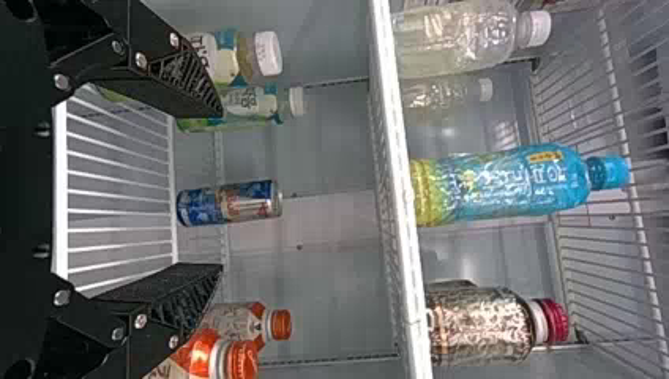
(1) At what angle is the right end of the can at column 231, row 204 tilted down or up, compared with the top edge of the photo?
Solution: Up by 5 degrees.
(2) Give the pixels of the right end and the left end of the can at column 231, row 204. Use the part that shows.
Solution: column 282, row 199 and column 176, row 209
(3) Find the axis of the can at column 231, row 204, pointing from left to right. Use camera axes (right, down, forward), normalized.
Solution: (0.99, -0.09, -0.07)
